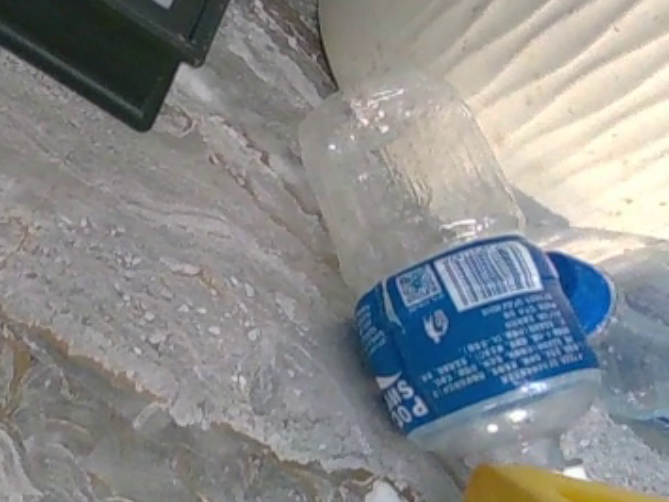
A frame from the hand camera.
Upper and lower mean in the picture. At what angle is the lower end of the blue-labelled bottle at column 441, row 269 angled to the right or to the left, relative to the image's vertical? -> 23 degrees right
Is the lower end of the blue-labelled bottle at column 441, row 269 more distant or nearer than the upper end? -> Nearer
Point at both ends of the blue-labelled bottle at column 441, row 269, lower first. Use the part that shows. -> column 528, row 476 and column 361, row 83
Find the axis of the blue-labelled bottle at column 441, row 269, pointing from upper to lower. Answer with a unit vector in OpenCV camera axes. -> (0.30, 0.89, -0.34)
